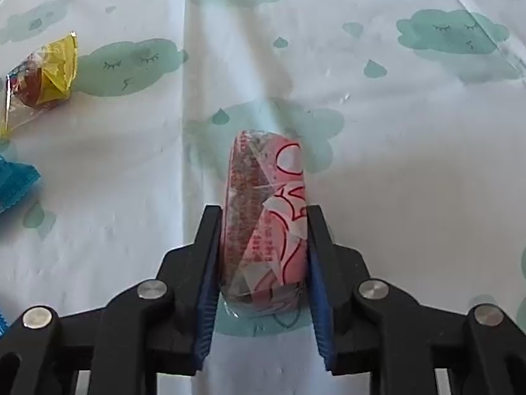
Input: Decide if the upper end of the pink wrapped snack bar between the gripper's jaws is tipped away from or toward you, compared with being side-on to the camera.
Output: Away.
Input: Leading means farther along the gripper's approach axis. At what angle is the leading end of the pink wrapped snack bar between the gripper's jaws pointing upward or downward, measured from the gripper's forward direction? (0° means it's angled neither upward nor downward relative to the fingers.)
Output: 43 deg up.
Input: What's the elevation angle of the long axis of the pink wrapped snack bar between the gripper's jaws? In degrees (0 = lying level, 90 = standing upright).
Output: 7 deg.
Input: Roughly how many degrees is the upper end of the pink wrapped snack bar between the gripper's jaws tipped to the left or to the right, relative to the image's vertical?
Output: 2 deg right.
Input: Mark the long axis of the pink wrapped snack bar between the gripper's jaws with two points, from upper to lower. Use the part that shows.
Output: [267, 131] and [261, 313]
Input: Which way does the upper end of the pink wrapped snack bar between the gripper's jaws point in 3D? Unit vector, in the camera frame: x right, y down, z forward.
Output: [0.03, -0.94, 0.35]
